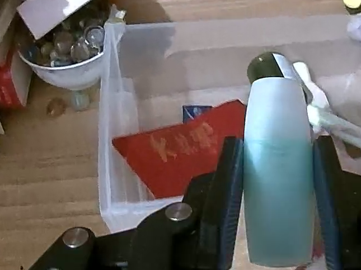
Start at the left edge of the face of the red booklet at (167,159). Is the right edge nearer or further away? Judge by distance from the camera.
further away
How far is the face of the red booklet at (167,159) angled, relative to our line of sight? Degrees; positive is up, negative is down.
46
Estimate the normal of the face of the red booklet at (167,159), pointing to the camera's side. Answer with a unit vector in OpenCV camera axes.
[0.35, -0.72, -0.60]
